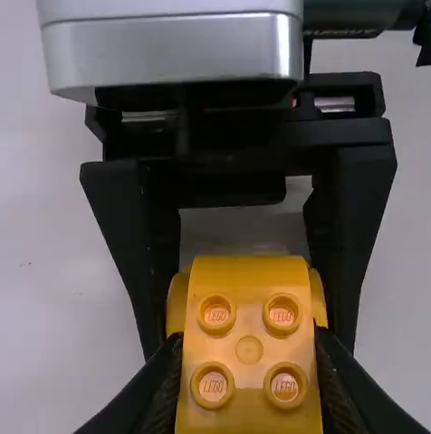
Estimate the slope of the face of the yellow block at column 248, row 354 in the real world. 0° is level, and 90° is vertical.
7°
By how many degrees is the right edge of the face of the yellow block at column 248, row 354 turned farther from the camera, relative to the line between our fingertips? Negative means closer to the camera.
1
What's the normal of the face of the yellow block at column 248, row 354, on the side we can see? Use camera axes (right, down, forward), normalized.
[-0.08, -0.49, -0.87]
